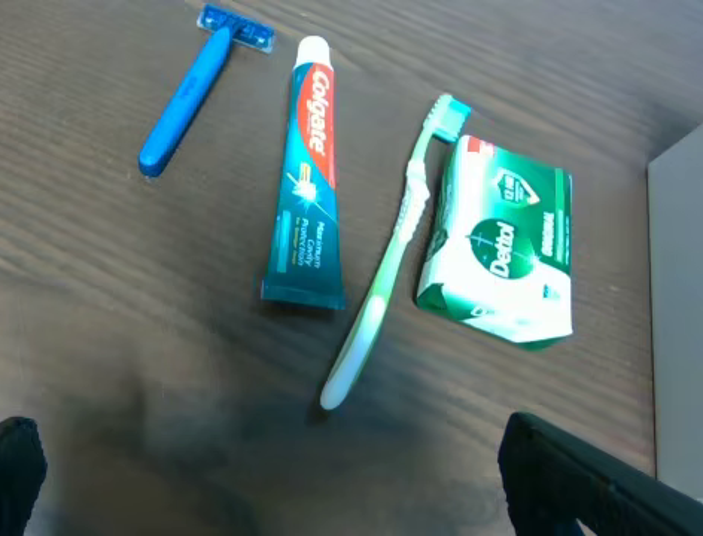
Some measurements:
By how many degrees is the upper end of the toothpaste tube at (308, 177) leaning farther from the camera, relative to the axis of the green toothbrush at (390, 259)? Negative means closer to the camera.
-9
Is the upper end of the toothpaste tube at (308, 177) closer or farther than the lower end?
Farther
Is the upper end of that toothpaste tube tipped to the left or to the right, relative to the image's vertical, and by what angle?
4° right
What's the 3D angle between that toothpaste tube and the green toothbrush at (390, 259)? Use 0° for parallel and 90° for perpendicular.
20°
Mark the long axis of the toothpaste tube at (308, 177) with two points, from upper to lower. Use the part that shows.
(318, 36) and (300, 306)
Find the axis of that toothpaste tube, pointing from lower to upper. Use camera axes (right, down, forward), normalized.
[0.03, -0.92, 0.38]
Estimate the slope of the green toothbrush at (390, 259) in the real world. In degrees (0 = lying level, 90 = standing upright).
1°
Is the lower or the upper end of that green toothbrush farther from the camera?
Upper
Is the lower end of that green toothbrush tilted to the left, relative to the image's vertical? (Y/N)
Y
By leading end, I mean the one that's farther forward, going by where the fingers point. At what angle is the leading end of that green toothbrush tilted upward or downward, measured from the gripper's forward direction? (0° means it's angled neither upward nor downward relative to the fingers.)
32° up
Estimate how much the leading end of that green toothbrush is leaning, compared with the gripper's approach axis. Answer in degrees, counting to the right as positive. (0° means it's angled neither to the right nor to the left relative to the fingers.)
26
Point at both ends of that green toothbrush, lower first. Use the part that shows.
(338, 414) and (444, 93)
